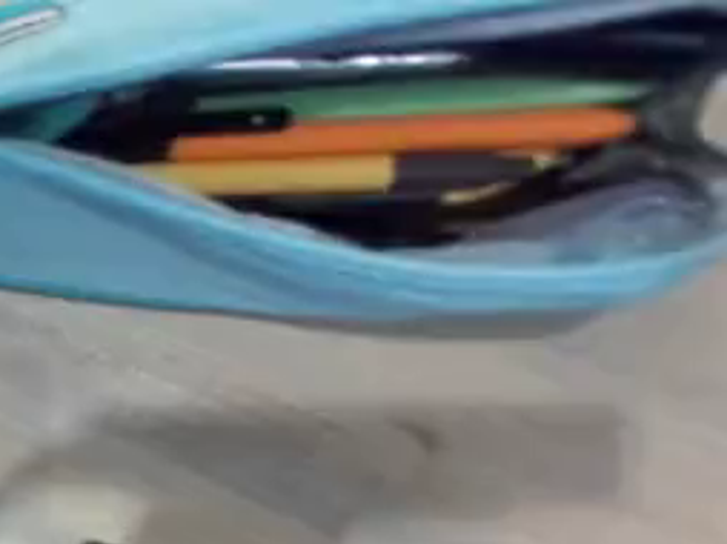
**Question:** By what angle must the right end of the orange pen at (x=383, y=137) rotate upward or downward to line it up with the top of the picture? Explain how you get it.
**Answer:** Ends: right (x=637, y=121); left (x=170, y=149)
Result: Turn it down by 3 deg.

